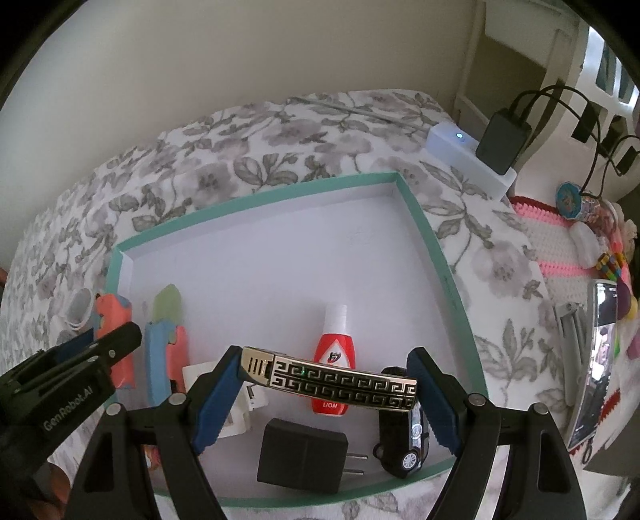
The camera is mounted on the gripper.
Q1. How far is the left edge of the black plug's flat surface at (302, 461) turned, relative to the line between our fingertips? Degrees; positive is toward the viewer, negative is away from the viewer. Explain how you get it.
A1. Normal (right, down, forward): (-0.02, -0.48, -0.88)
Line between the fingertips: (1.00, 0.00, -0.02)
Result: -1

